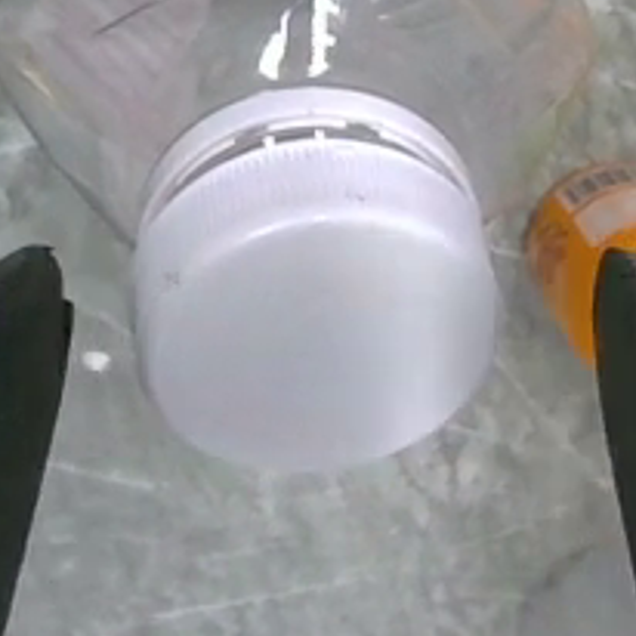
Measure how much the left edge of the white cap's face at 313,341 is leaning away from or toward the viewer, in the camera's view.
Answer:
5° toward
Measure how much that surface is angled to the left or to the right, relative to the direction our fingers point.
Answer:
7° right
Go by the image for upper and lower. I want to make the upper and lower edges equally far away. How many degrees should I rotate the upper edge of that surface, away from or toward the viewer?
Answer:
turn it 38° away from the viewer
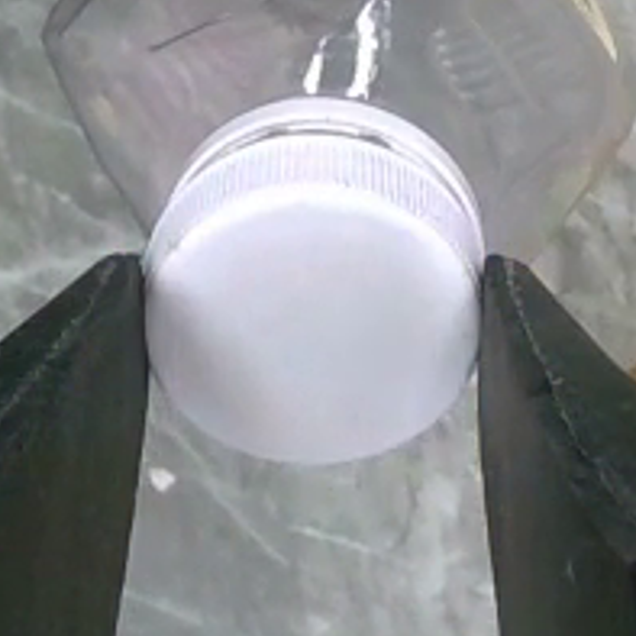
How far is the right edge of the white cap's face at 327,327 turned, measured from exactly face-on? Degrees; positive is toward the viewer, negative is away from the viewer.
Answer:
2
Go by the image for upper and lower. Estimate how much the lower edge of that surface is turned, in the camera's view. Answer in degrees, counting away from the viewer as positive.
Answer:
33
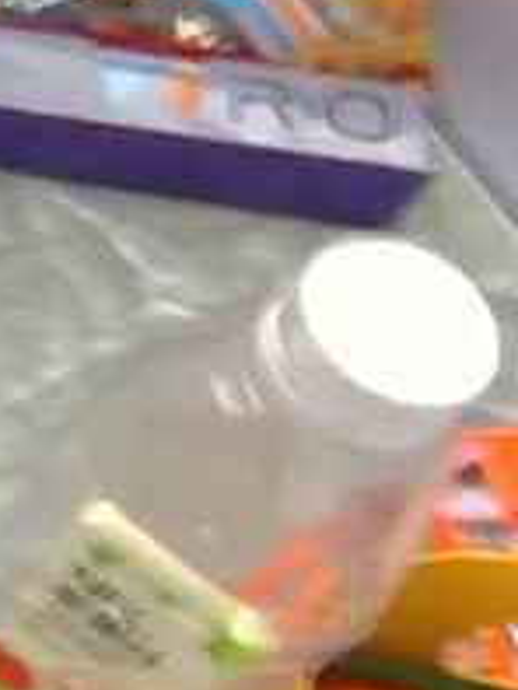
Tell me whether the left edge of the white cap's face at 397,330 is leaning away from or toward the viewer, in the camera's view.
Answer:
toward
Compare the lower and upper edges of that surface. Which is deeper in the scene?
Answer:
upper
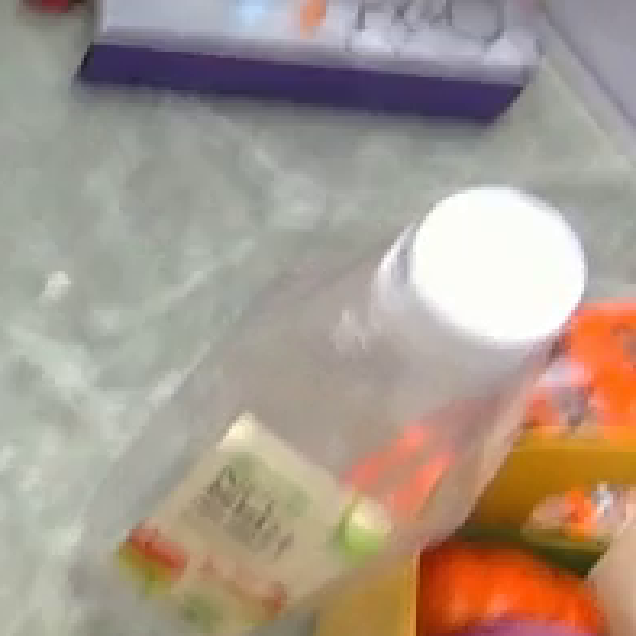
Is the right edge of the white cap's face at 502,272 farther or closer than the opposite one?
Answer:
farther
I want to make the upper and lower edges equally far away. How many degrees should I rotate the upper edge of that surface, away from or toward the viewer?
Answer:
turn it 21° toward the viewer
